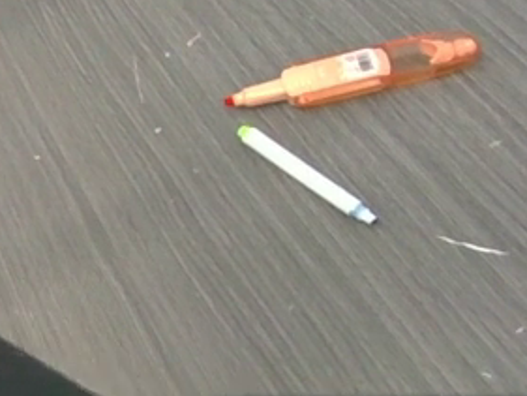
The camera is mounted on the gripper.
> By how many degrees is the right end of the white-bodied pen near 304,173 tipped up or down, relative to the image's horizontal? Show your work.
Ends: right 374,221; left 238,129
Result: down by 34°
